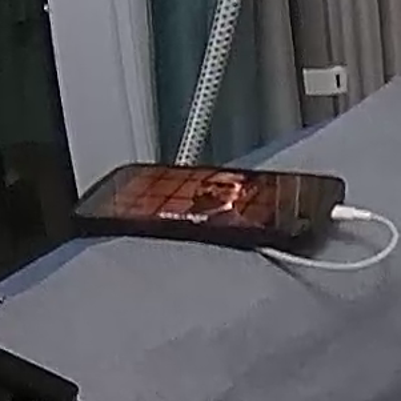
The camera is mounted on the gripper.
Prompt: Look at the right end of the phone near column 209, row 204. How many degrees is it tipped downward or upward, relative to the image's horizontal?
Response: Down by 5 degrees

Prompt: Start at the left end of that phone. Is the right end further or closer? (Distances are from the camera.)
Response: Closer

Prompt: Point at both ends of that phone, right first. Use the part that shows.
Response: column 343, row 216 and column 77, row 195

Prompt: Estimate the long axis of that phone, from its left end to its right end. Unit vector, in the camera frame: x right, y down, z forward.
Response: (0.90, 0.09, -0.43)

